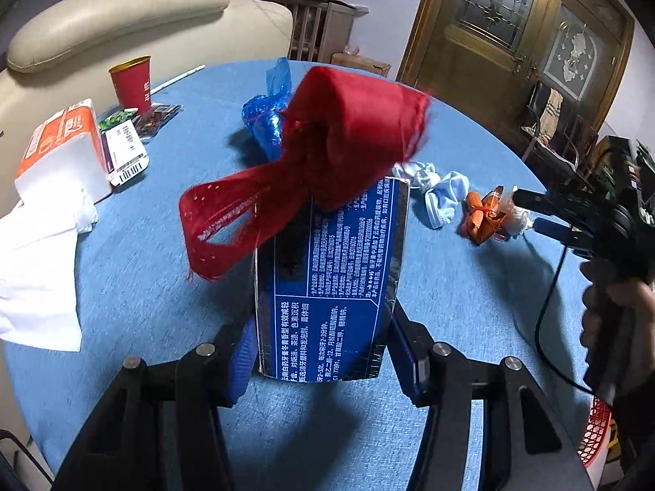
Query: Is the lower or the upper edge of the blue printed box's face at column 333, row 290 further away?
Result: Lower
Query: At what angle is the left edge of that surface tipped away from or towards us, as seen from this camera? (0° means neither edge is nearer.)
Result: 5° towards
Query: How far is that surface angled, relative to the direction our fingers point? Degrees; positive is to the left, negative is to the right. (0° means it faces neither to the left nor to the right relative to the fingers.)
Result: -1
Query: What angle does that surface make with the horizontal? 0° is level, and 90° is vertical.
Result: 51°
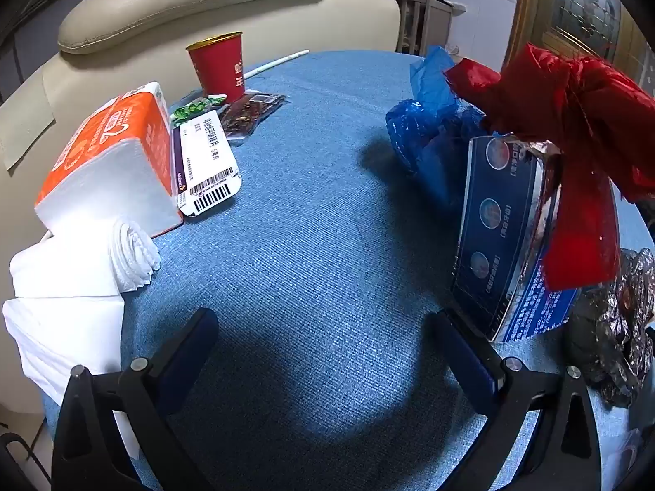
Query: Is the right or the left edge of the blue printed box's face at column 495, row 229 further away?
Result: Left
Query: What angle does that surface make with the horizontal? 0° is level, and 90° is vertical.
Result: 90°
